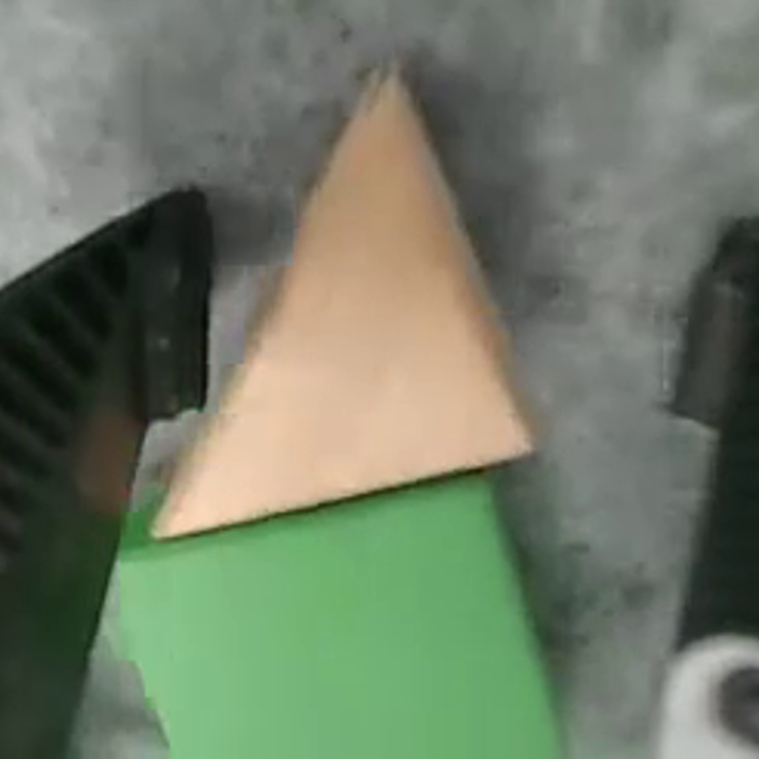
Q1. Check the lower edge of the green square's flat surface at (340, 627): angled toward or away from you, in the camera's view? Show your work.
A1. Normal (right, down, forward): [0.01, 0.58, -0.81]
Result: away from me

